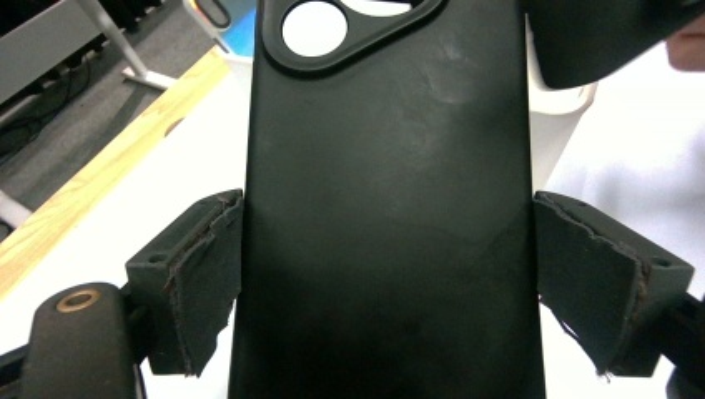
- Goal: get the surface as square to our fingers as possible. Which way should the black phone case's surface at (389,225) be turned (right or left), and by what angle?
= turn it right by 4 degrees
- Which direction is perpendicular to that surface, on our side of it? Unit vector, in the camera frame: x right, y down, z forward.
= x=-0.06, y=-0.14, z=-0.99
